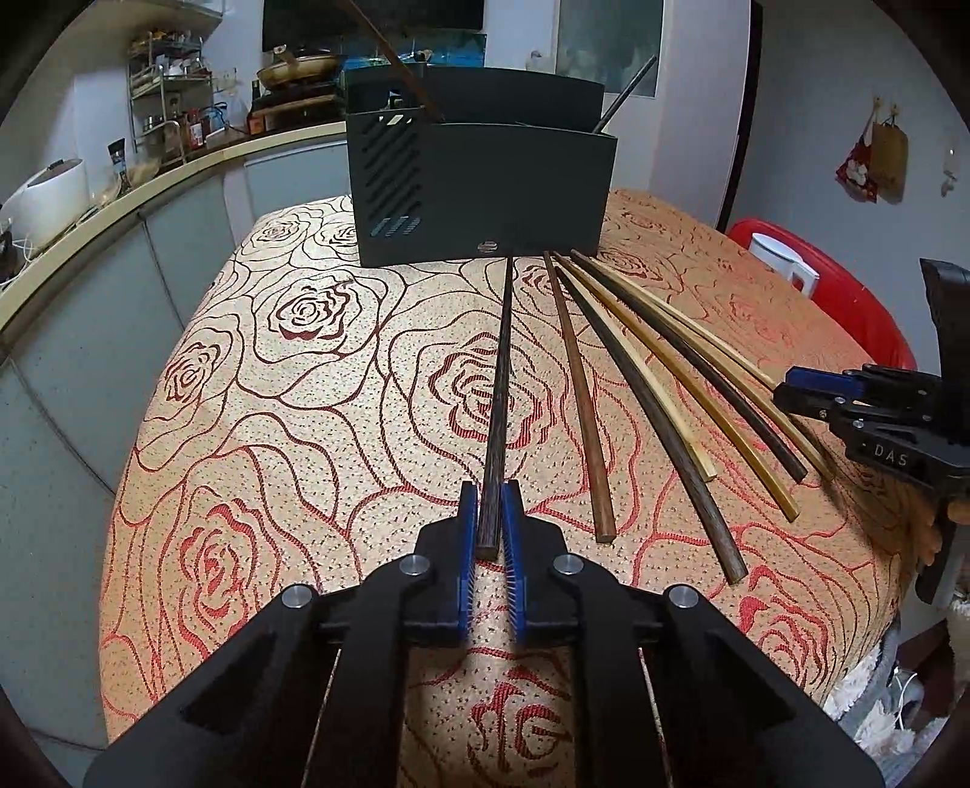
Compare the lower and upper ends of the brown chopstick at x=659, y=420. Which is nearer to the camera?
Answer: lower
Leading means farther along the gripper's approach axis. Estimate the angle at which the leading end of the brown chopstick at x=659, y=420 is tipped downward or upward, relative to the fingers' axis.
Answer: 30 degrees up
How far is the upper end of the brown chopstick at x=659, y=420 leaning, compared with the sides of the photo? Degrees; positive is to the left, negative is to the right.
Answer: 30
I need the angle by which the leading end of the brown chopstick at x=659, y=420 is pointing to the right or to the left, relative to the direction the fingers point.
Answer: 11 degrees left
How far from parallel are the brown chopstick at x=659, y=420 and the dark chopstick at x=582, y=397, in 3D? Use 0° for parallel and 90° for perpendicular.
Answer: 12 degrees
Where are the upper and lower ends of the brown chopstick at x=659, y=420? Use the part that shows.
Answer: x=558, y=269 and x=739, y=581
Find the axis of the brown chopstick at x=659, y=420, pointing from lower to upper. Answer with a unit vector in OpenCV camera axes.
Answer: [-0.17, -0.69, 0.70]
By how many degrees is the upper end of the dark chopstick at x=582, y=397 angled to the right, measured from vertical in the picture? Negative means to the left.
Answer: -12
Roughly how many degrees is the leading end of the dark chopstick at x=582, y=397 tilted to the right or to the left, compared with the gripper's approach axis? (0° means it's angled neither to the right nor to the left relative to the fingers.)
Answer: 3 degrees right
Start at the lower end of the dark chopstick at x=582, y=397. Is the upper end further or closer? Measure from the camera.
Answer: further
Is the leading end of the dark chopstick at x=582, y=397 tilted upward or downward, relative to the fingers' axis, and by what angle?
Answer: 29 degrees up
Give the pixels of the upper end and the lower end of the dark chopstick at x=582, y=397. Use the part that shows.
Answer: x=546, y=252 and x=608, y=543
